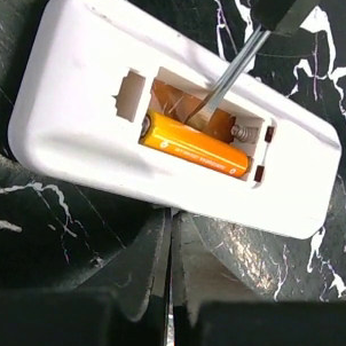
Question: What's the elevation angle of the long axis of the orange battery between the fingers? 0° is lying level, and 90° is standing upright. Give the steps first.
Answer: Ends: left 142,125; right 249,167
Axis, right to left (right, down, forward): (-0.74, -0.24, -0.63)
Up: (0.62, 0.18, -0.76)
Result: 1°

